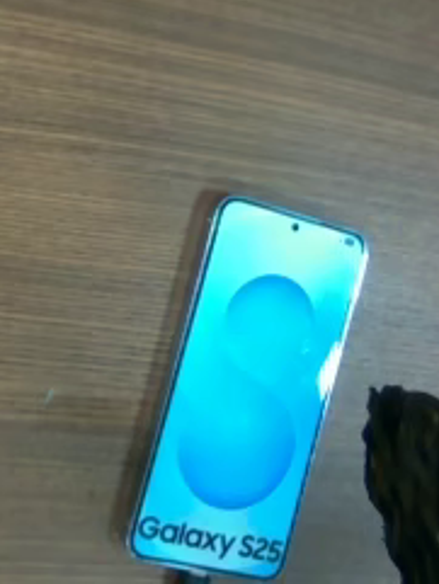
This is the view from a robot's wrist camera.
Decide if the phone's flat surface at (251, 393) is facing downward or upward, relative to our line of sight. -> Down.
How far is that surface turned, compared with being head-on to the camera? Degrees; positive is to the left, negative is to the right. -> -29
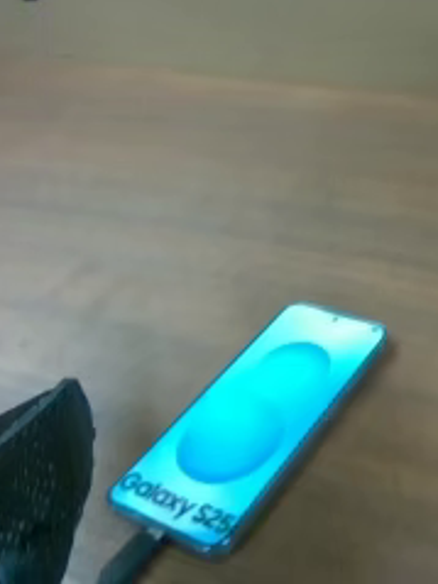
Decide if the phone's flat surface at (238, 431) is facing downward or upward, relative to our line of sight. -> Up.
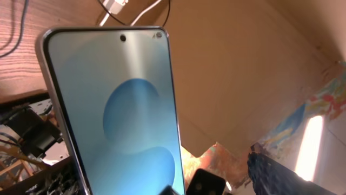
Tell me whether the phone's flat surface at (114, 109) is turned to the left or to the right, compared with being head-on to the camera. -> Right.
